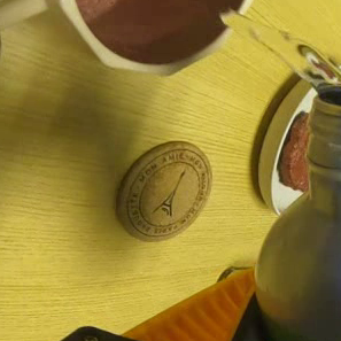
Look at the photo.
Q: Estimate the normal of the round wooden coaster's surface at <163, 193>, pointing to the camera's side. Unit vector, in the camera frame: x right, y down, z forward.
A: x=0.62, y=0.33, z=-0.71
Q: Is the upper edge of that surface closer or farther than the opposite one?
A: Closer.
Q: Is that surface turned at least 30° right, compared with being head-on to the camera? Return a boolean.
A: True
